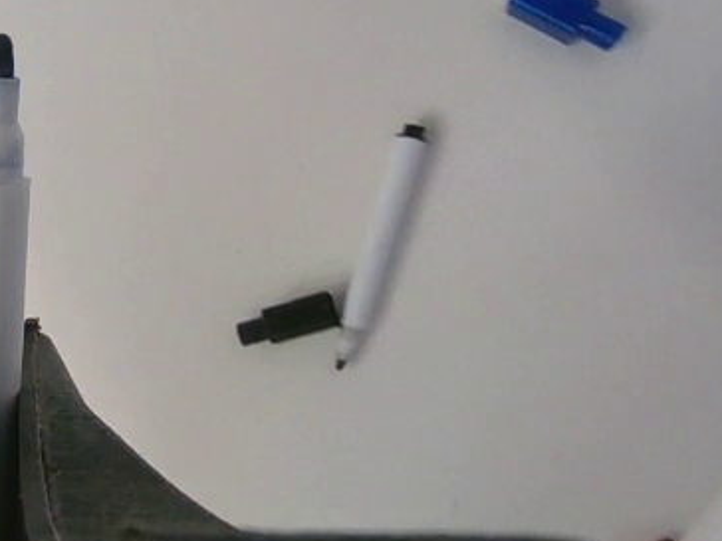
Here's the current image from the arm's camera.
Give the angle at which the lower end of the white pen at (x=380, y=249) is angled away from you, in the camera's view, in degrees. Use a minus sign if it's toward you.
-6

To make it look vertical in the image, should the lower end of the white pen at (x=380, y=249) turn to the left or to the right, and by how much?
turn it 18° right

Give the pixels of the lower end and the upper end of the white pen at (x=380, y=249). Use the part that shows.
(x=341, y=370) and (x=419, y=125)

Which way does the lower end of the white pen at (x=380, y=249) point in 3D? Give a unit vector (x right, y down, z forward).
x=-0.28, y=0.96, z=-0.07

